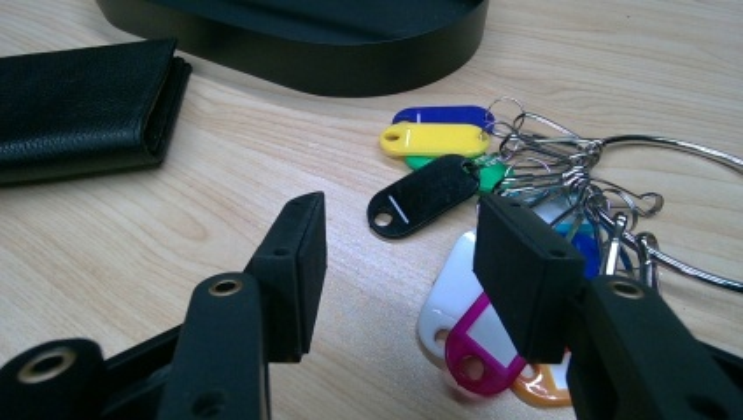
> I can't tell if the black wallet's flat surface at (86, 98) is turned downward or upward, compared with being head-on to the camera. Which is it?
up
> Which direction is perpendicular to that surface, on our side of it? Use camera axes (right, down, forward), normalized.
(-0.05, -0.60, -0.80)
